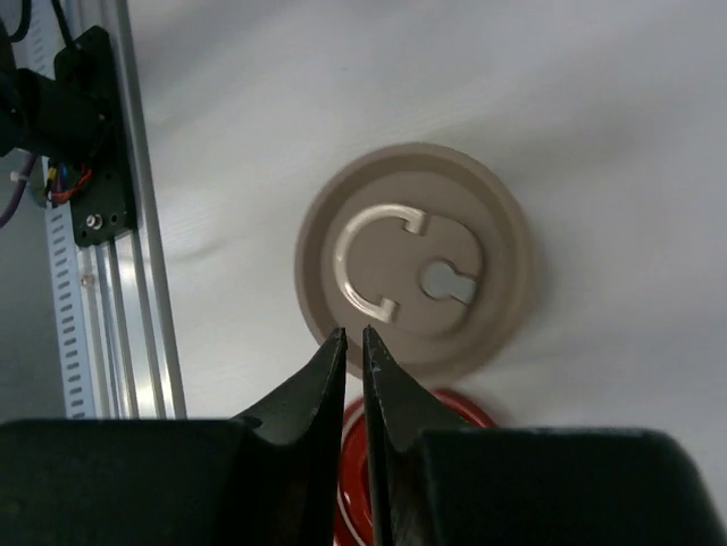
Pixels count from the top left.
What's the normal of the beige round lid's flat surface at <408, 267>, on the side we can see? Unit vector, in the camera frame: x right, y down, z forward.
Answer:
[-0.41, -0.10, -0.91]
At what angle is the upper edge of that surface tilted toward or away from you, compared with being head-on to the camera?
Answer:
6 deg away
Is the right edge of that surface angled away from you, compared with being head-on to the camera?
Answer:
nope
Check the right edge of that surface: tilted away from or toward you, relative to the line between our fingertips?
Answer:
toward
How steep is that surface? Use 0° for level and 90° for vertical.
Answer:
1 deg
